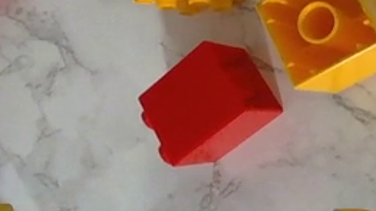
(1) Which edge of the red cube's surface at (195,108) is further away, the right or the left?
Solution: left
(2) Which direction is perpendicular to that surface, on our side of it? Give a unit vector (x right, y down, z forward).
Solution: [-0.56, -0.02, -0.83]
